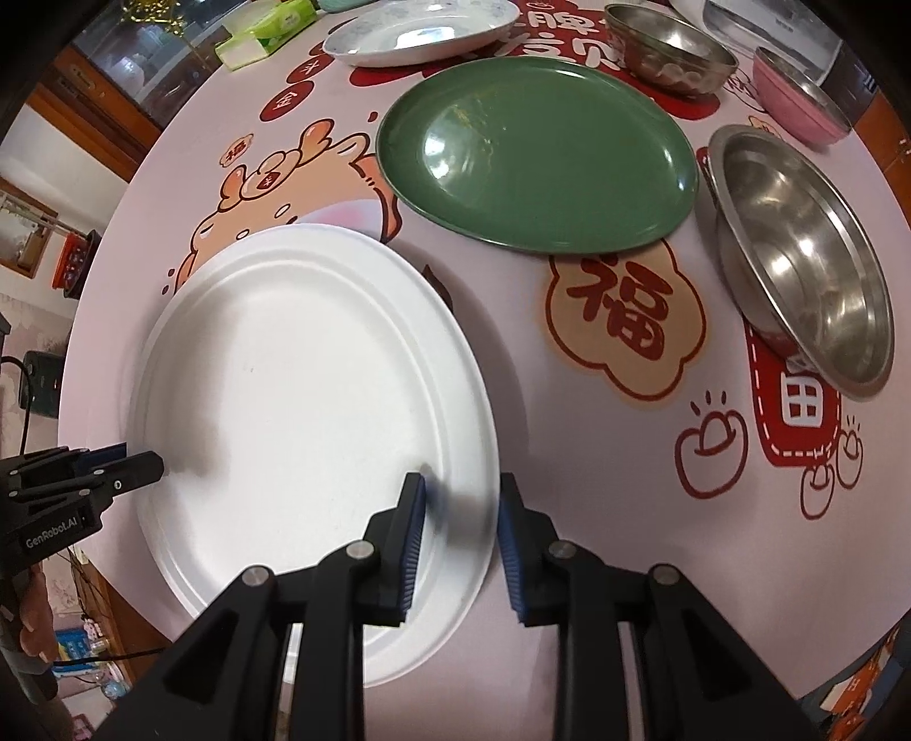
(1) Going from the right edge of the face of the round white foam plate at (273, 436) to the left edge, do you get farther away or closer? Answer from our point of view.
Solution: farther away
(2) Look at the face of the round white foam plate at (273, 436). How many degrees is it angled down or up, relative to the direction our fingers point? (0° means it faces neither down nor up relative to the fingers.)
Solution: 20° up
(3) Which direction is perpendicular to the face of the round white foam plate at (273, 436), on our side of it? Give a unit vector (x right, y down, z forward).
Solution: x=-0.15, y=-0.16, z=-0.98
